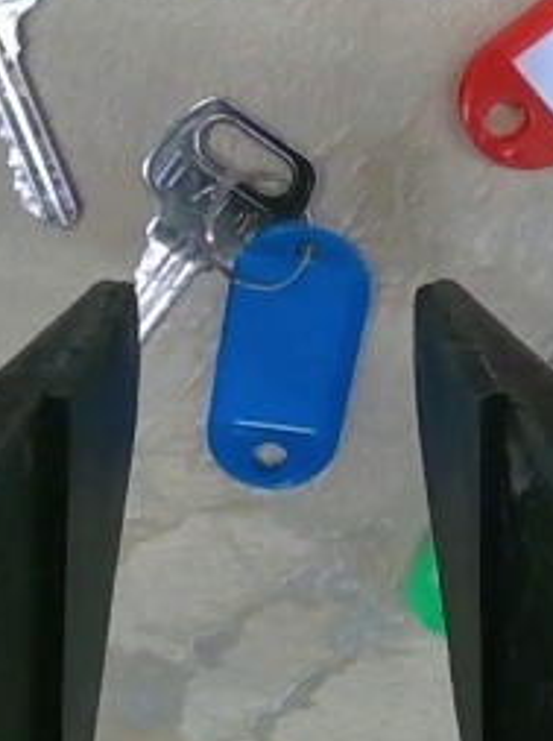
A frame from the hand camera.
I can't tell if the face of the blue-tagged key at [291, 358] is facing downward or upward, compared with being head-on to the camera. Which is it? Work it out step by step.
Normal (right, down, forward): (-0.02, 0.53, -0.85)
Result: Downward
